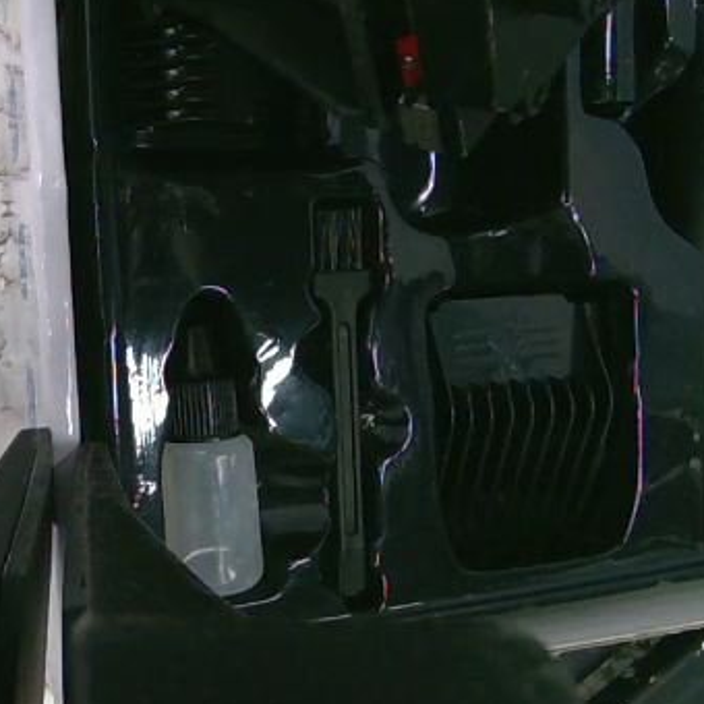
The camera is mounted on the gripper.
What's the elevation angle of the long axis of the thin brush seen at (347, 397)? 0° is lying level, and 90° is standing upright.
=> 1°
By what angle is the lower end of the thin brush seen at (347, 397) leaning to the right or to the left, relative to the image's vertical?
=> right by 2°
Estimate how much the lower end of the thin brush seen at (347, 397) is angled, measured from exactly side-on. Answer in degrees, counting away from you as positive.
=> 7
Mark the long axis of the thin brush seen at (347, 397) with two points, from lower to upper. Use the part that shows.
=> (353, 595) and (340, 203)
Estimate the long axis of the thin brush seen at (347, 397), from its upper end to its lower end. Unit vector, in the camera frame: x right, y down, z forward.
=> (0.03, 1.00, 0.06)
